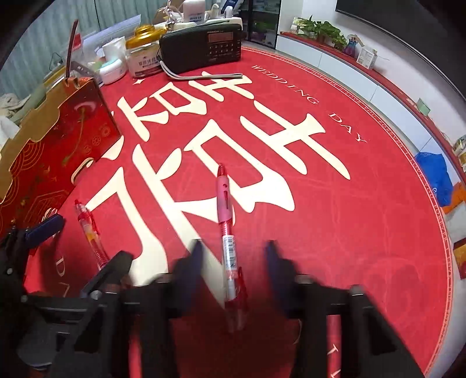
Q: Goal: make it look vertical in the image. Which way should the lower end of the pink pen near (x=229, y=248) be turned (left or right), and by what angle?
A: Turn it 7 deg left.
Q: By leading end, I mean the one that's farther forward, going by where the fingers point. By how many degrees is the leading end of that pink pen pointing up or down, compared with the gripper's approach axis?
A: 50 deg up.
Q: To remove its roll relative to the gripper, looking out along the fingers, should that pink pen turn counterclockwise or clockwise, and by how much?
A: Turn it 9 deg clockwise.
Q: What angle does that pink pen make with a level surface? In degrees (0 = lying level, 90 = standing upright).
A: 2 deg.
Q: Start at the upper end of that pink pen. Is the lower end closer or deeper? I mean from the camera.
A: Closer.
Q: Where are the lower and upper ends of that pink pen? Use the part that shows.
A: (x=239, y=331) and (x=220, y=164)
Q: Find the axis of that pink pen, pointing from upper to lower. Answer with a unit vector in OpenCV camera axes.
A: x=0.12, y=0.88, z=-0.47
